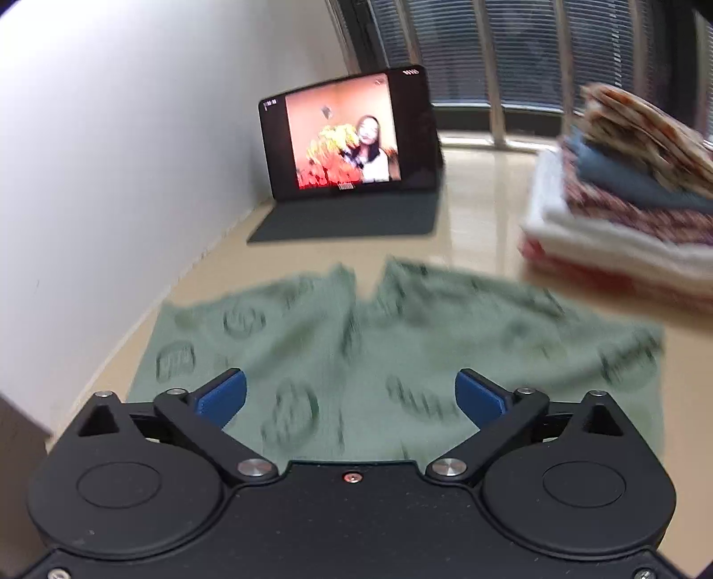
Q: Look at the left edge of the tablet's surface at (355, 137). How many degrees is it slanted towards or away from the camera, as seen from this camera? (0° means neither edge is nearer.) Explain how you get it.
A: Normal (right, down, forward): [-0.36, 0.42, -0.84]
Result: away by 21 degrees
